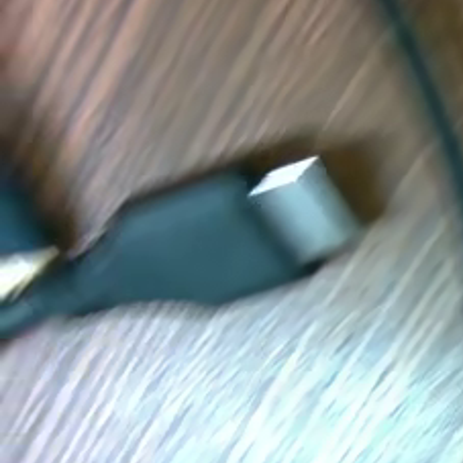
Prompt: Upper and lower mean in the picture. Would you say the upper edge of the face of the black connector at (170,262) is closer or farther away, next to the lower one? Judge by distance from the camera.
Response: Closer.

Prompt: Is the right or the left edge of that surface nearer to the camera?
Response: Right.

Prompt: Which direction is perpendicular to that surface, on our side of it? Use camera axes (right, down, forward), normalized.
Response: x=-0.47, y=0.34, z=-0.81

